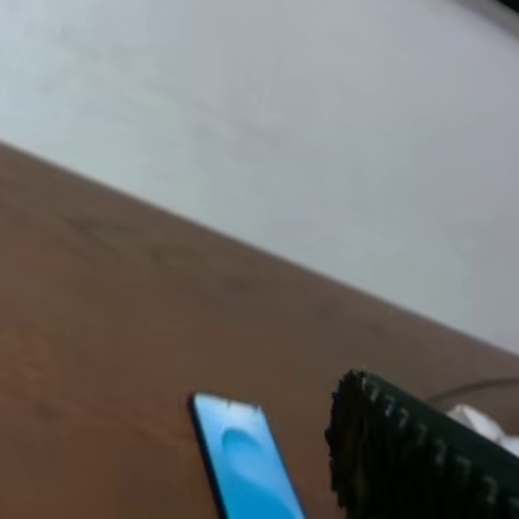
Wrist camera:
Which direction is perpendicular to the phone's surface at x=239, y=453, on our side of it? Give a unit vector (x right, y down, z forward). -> (0.56, -0.71, -0.43)
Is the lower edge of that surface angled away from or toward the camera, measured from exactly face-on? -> Toward
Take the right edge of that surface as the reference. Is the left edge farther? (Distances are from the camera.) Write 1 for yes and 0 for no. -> 0
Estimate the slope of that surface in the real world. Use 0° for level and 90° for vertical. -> 2°
